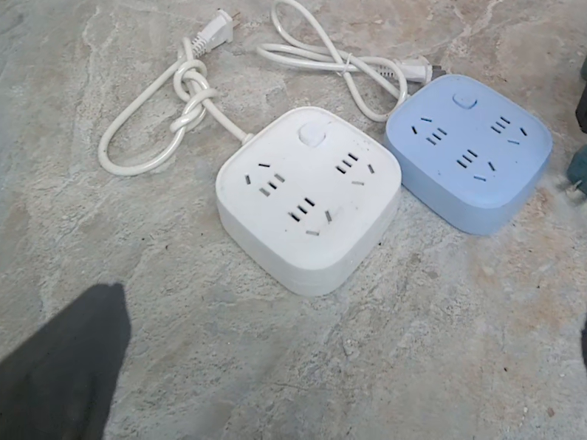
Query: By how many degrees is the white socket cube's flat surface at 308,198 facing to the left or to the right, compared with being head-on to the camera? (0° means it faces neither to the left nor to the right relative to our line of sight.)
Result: Left by 1 deg.
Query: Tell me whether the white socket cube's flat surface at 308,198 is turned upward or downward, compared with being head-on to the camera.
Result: Up.
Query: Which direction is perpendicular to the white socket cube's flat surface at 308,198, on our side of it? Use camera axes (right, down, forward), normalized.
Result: [-0.03, -0.56, -0.83]
